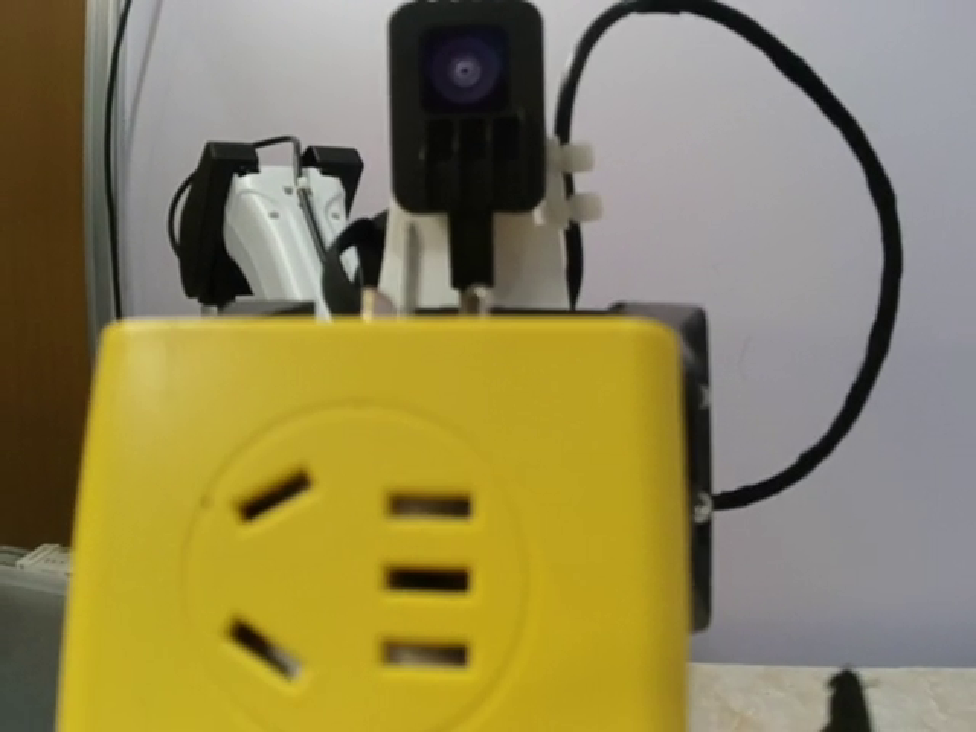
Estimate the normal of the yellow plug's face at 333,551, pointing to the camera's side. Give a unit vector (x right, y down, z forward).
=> x=-0.06, y=-0.26, z=-0.96
